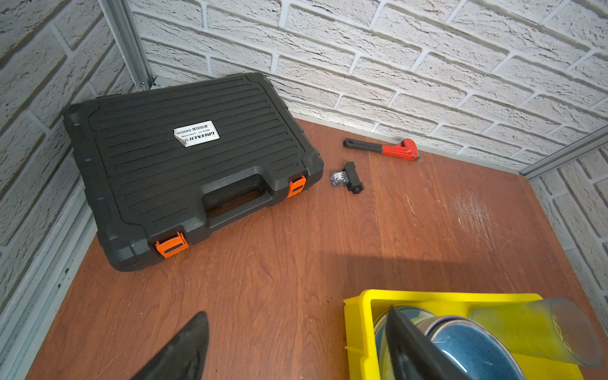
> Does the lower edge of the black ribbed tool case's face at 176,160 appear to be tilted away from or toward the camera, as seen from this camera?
Toward the camera.
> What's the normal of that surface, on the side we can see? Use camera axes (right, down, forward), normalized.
[0.27, -0.48, -0.84]
